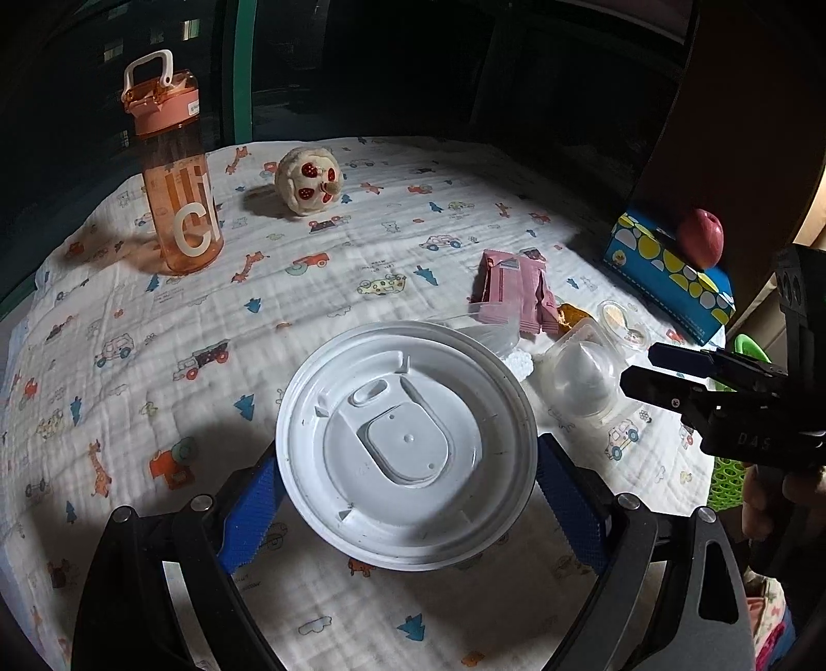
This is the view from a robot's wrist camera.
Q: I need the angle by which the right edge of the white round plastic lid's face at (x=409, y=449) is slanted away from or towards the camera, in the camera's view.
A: 6 deg away
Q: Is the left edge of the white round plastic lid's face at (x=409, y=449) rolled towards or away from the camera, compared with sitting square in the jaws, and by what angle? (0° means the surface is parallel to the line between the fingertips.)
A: 5 deg towards
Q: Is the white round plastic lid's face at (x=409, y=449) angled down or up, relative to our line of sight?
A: up
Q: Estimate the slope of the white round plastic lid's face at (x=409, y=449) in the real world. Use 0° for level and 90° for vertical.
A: 6 deg
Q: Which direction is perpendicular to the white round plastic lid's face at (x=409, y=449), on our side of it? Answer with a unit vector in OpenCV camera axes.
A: (0.11, -0.57, -0.81)
